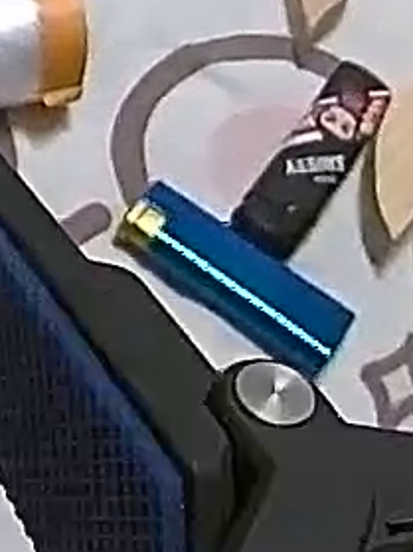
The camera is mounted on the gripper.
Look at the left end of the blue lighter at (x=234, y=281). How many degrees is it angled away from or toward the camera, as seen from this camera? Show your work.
Ends: left (x=130, y=205); right (x=336, y=356)
Axis, right to left (right, down, forward): (-0.81, -0.58, 0.06)
Result: 2° away from the camera
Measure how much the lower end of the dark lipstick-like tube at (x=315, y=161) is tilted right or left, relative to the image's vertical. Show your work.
Ends: lower (x=251, y=247); upper (x=375, y=73)
Result: 36° left
